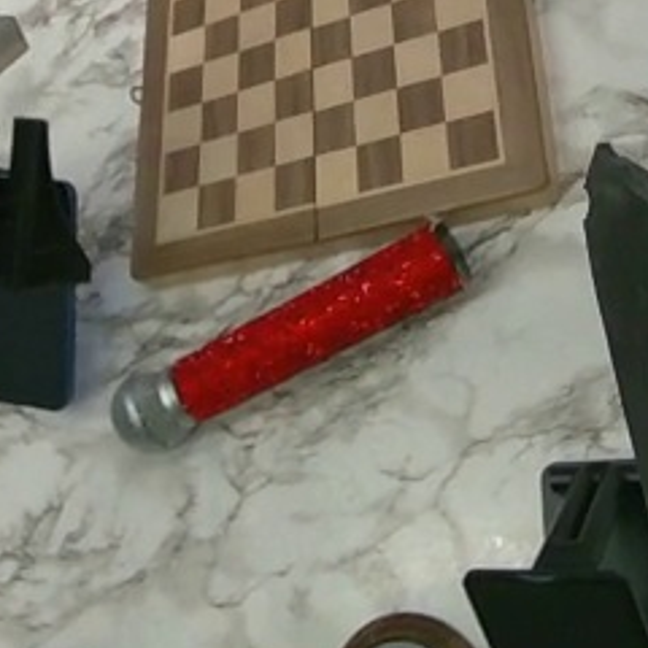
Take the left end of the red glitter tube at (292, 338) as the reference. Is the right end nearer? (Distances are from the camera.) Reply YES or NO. YES
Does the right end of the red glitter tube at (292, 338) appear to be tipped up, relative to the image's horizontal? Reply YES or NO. YES
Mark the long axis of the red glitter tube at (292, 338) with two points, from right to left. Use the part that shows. (460, 250) and (117, 430)
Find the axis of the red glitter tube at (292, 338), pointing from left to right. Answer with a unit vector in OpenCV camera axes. (0.84, -0.43, -0.35)
